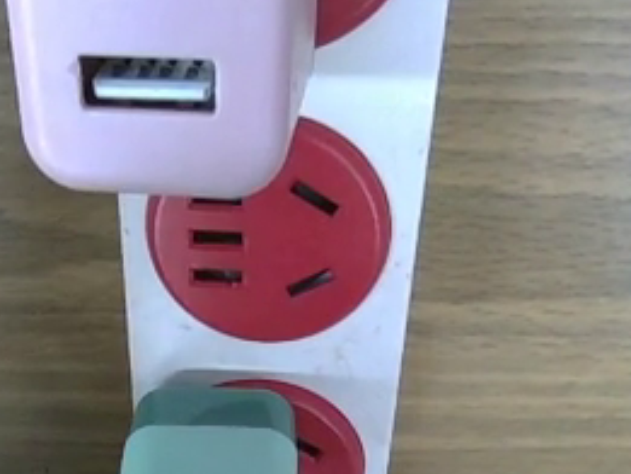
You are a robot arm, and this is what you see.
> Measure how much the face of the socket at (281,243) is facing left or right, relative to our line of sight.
left by 8°
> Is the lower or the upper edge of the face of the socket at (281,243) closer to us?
upper
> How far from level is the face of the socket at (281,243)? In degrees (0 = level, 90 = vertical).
5°
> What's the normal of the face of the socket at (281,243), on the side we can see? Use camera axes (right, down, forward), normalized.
(-0.10, 0.39, -0.92)
